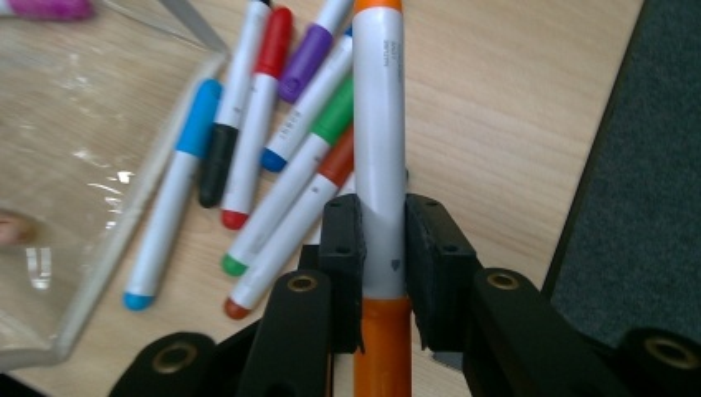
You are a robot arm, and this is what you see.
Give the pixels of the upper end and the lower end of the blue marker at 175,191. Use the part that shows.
214,80 and 134,310

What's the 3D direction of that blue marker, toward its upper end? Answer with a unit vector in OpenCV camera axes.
x=0.28, y=-0.95, z=0.10

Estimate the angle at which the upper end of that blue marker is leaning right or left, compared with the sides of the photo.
19° right

